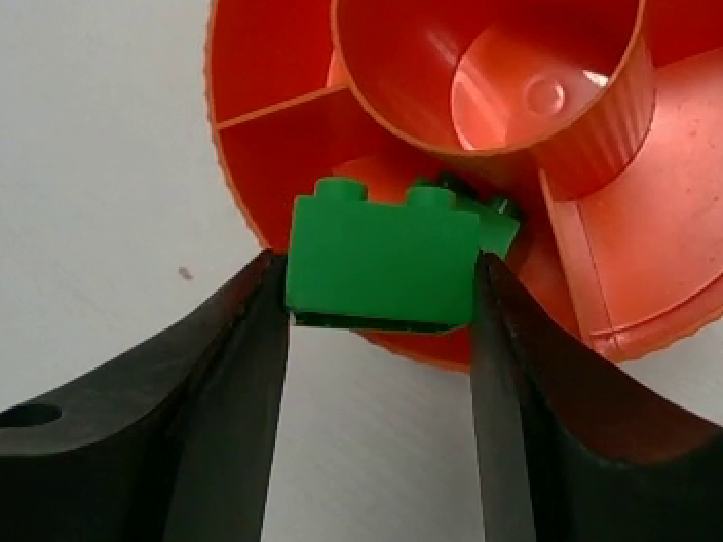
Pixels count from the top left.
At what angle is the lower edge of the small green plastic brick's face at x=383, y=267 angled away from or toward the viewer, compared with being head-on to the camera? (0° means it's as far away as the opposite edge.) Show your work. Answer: Normal (right, down, forward): [0.09, -0.12, -0.99]
Result: 7 deg toward
